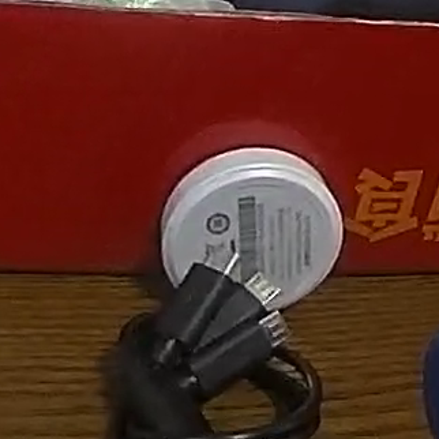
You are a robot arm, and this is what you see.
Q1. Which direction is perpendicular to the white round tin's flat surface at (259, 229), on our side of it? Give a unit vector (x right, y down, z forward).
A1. [0.17, 0.50, -0.85]

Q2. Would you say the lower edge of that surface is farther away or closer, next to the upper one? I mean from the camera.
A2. Farther away

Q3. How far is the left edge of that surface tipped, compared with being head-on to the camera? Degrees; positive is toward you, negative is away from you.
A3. 14

